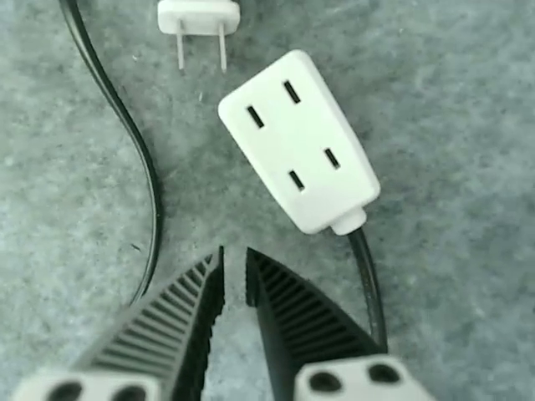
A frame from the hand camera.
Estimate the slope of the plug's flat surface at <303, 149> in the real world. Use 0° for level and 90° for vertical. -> 5 degrees.
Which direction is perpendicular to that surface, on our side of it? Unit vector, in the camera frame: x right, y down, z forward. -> [-0.08, 0.26, -0.96]
